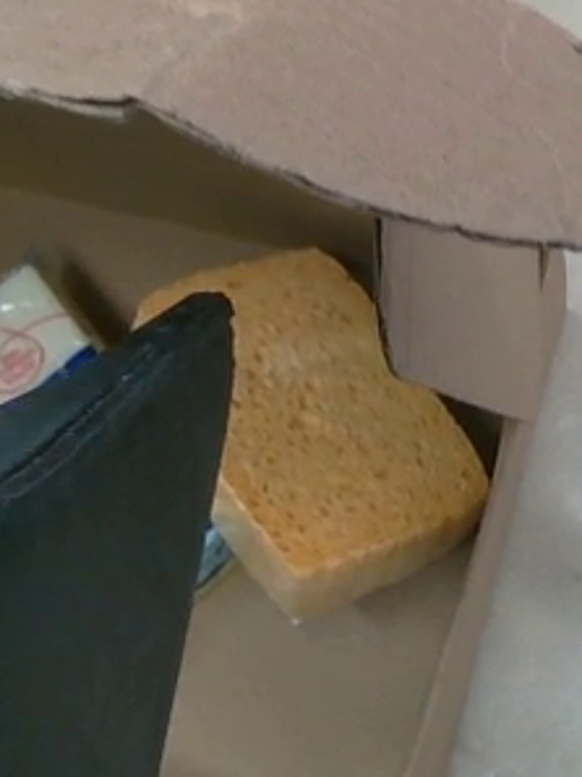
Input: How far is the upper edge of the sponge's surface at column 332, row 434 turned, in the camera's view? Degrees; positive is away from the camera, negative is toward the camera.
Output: 23
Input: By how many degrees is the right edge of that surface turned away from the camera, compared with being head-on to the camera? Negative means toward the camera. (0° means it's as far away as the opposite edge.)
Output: 4
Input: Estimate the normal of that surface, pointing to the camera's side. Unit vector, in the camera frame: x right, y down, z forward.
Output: [0.02, -0.43, -0.90]
